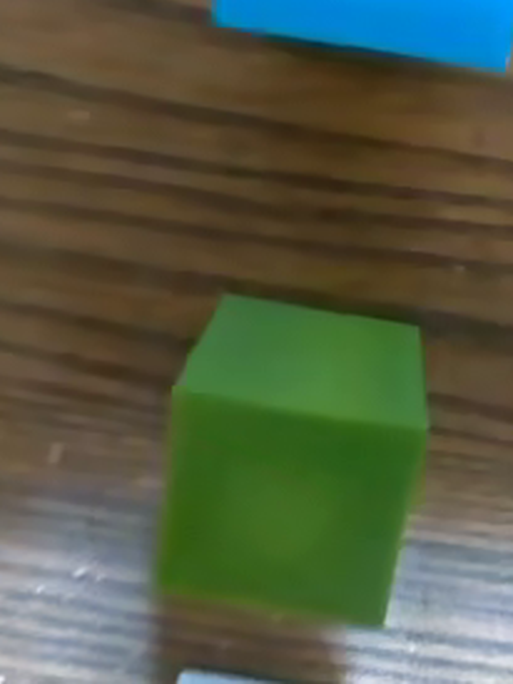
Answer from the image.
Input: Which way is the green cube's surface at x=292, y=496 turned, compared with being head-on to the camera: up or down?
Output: Down
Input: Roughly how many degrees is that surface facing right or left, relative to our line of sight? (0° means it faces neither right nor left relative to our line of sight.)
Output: Left by 6 degrees
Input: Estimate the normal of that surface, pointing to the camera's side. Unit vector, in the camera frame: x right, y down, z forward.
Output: x=-0.14, y=0.40, z=-0.91
